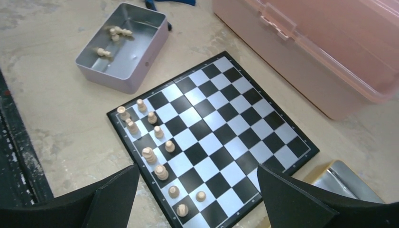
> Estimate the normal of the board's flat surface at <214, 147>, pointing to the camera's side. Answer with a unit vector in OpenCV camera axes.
[0.05, -0.44, -0.90]
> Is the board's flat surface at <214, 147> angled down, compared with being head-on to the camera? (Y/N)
N
